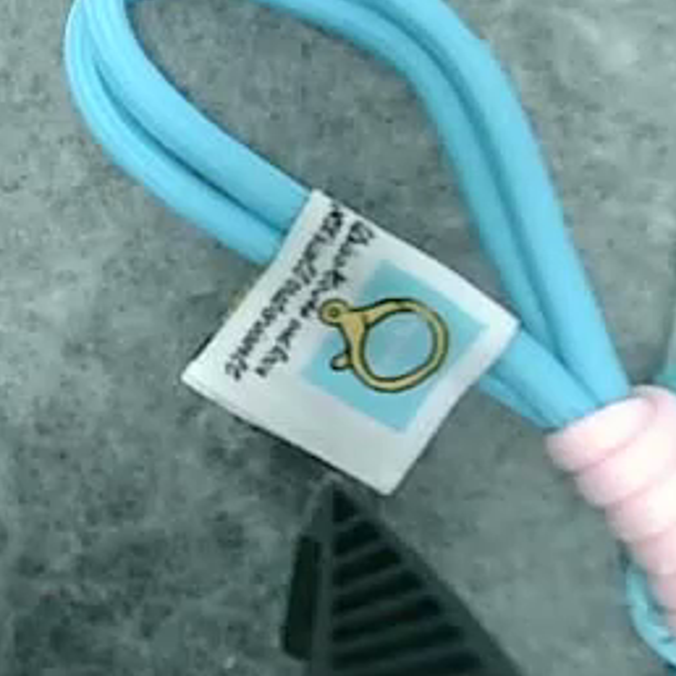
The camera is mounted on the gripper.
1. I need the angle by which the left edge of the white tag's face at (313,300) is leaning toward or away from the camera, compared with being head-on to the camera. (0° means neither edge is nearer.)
toward the camera by 7°
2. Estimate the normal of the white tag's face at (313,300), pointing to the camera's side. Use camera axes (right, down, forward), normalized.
(0.15, 0.06, -0.99)
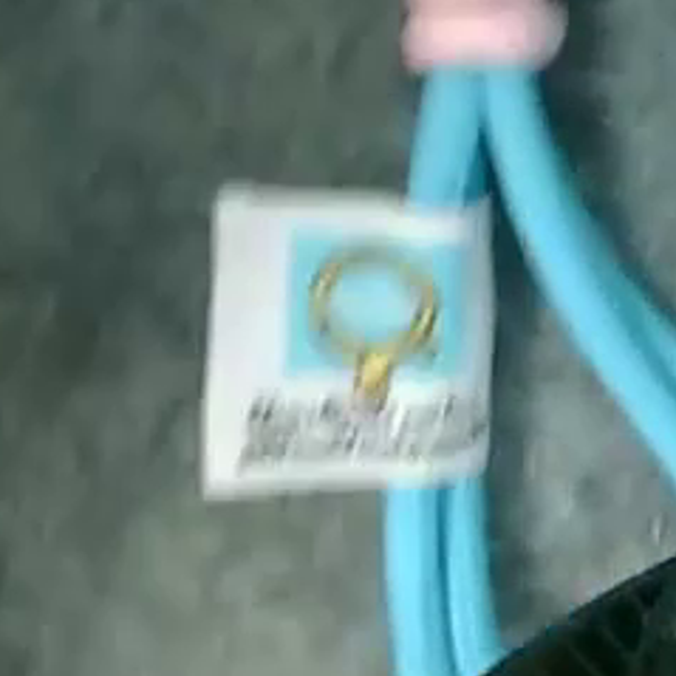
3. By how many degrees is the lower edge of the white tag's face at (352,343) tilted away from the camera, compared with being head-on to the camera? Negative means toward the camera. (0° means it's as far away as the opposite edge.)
15
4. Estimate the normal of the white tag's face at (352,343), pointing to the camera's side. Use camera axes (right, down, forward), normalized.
(-0.34, 0.25, -0.91)
